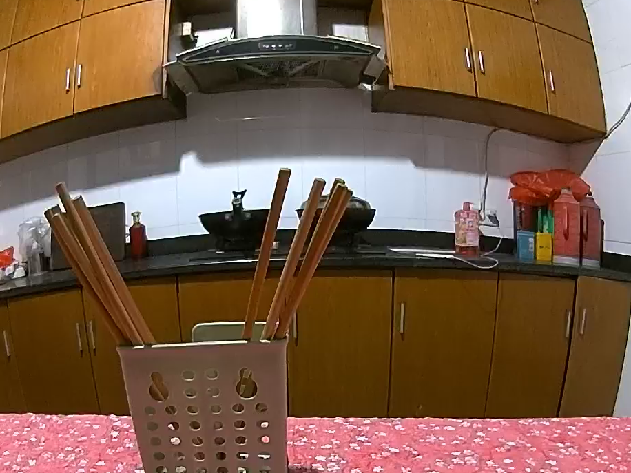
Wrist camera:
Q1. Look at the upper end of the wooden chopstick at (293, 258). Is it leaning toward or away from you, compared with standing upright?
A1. toward me

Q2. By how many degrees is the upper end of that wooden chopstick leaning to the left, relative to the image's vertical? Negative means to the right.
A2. -19

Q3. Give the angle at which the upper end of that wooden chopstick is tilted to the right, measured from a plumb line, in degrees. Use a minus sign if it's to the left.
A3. 20

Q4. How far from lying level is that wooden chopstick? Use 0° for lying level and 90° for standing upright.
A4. 65 deg

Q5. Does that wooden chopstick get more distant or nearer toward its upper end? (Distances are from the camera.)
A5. nearer

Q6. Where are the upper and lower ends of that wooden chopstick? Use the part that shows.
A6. (322, 178) and (265, 339)

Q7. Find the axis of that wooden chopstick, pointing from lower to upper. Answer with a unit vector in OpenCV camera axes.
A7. x=0.33, y=-0.91, z=-0.25

